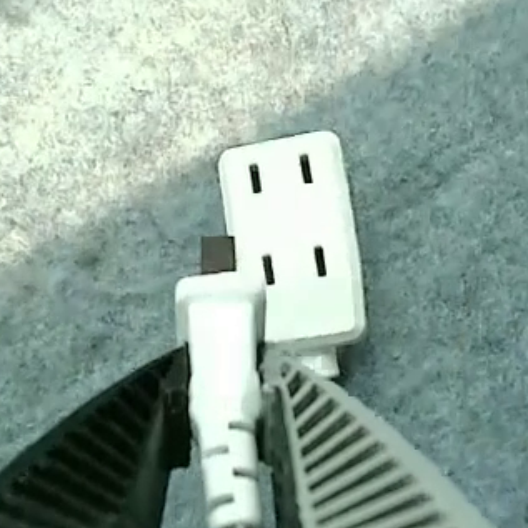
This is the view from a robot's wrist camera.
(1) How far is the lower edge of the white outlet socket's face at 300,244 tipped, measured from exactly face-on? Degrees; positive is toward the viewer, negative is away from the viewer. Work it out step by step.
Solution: Normal (right, down, forward): [-0.15, -0.14, -0.98]
Result: 9
